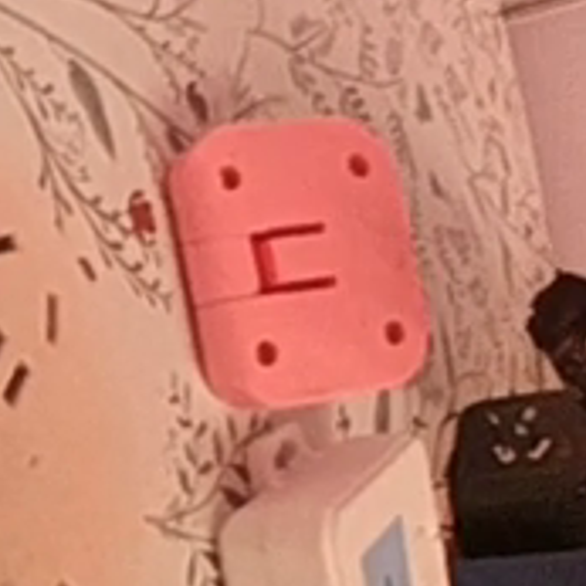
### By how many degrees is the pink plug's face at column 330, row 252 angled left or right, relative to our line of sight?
32 deg right.

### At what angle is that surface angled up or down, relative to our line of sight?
6 deg up.

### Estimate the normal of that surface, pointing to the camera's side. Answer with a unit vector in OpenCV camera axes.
x=0.51, y=-0.06, z=-0.86

